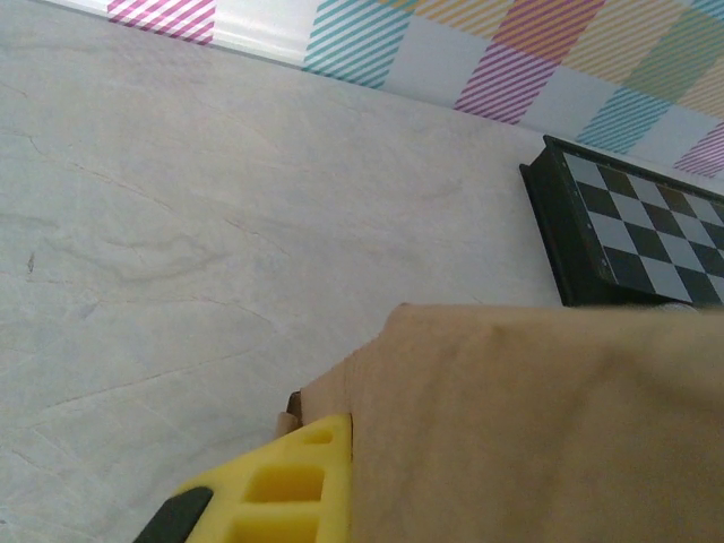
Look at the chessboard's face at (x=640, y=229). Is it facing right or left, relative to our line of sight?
Right.
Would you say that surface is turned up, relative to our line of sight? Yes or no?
Yes.
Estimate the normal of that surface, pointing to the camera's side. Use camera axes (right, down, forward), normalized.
x=0.34, y=-0.56, z=-0.76
